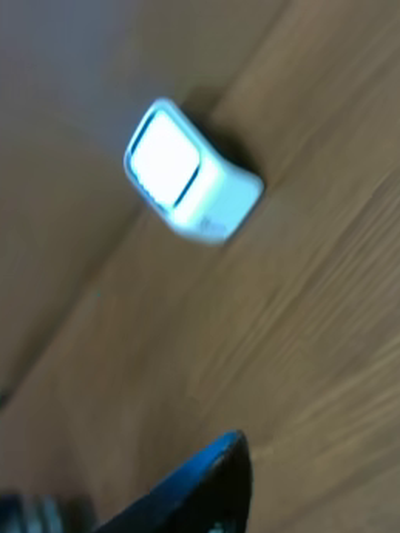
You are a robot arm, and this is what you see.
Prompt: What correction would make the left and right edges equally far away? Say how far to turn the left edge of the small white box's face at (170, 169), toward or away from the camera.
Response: Turn it toward the camera by 46°

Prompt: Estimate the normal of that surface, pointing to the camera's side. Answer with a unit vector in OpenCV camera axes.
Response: x=-0.69, y=0.12, z=-0.72

